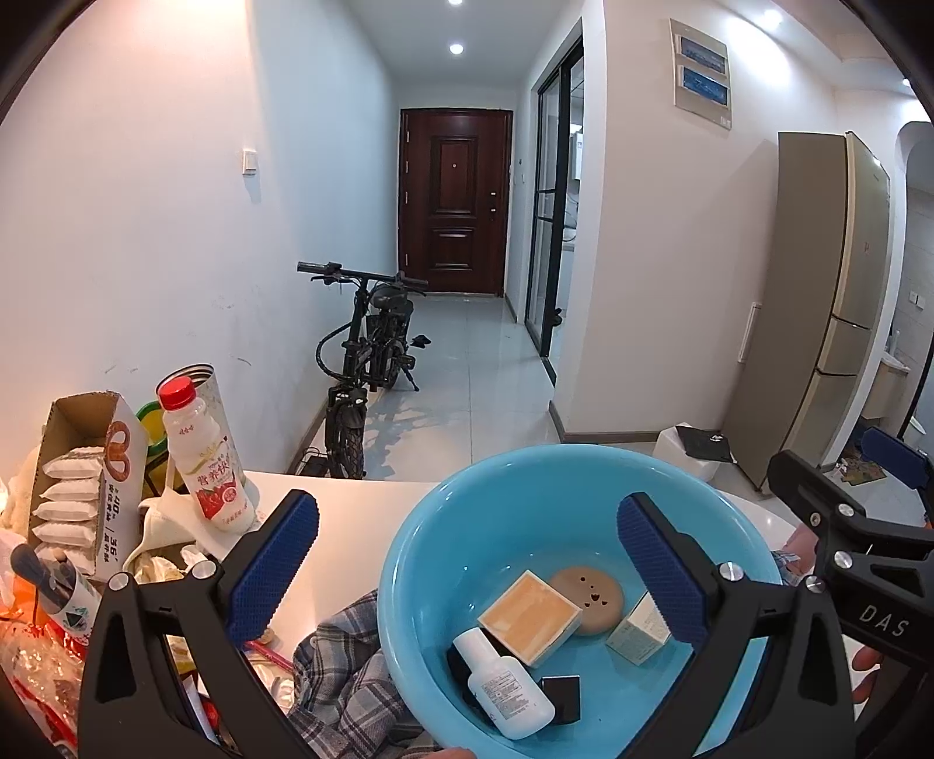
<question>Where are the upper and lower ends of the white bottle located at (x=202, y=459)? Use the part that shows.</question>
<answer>(x=171, y=380) and (x=240, y=534)</answer>
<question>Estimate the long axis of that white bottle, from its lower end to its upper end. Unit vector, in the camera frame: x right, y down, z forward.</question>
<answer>(-0.02, -0.91, -0.42)</answer>
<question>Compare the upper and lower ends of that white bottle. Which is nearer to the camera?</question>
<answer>The upper end.</answer>
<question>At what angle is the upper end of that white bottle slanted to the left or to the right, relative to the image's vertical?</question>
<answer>To the left by 24 degrees.</answer>
